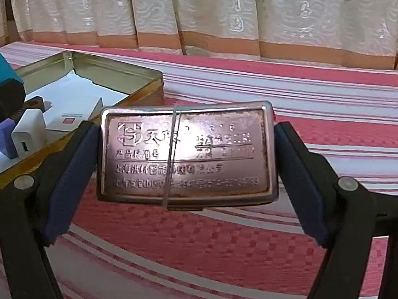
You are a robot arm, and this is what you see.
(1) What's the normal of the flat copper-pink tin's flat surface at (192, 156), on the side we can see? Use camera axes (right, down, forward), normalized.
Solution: [-0.10, -0.26, -0.96]
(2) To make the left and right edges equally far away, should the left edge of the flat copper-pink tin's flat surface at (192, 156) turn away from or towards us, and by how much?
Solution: Turn it 7 degrees towards us.
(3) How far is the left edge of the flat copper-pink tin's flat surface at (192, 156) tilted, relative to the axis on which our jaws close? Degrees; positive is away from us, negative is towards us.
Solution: 8
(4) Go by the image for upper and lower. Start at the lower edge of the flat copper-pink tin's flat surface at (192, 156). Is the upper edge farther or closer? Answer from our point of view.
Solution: Farther.
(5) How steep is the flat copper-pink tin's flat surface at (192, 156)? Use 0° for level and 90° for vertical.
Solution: 37 degrees.
